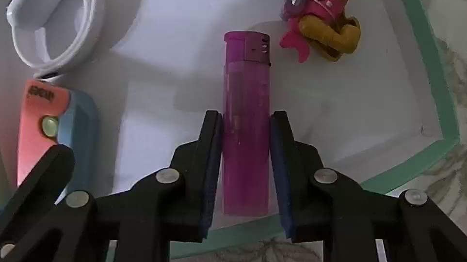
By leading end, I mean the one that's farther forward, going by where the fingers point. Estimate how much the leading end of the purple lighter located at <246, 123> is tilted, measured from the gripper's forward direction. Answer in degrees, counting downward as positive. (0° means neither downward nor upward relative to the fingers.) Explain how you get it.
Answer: Ends: upper <249, 31>; lower <242, 215>
Axis, lower to upper (right, down, forward): x=0.04, y=-1.00, z=-0.08
Fingers: x=0.02, y=-0.53, z=0.85
Result: -63
